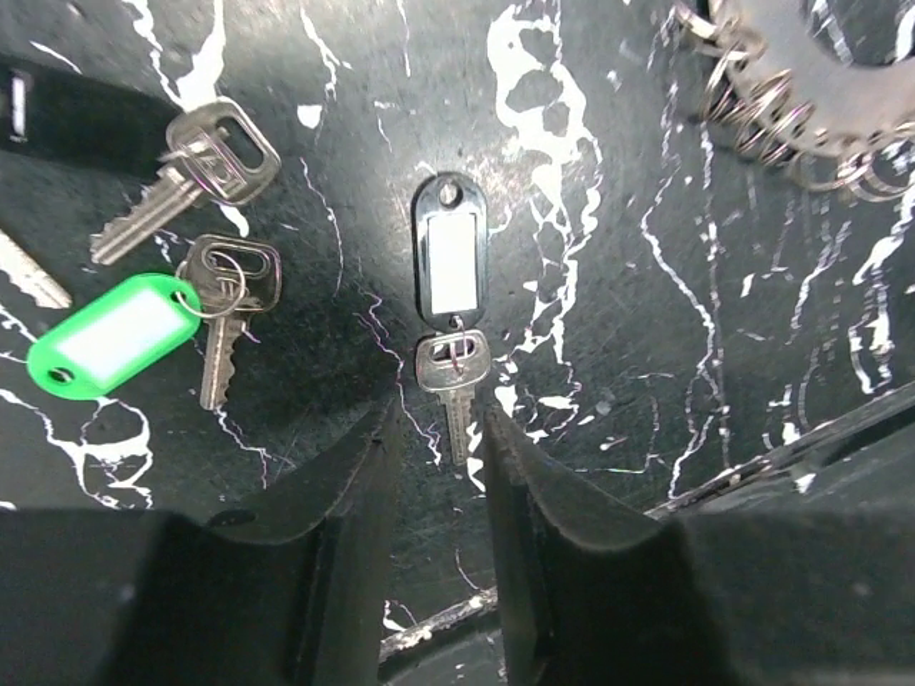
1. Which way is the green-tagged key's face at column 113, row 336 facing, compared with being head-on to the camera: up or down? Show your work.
Normal (right, down, forward): (0.28, 0.45, -0.85)
Result: down
